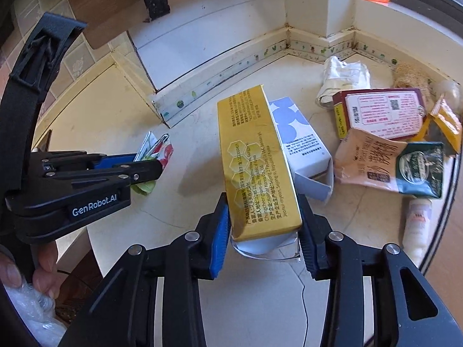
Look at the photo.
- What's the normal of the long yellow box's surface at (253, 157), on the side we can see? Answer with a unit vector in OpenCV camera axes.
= (-0.31, -0.44, -0.84)
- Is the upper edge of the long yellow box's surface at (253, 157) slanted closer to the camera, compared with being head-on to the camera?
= No.
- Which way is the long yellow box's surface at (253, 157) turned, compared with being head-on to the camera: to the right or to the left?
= Left.
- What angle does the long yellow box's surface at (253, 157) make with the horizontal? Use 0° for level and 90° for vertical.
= 4 degrees.
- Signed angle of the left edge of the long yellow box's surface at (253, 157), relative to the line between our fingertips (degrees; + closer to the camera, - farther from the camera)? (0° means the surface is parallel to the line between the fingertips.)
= -11
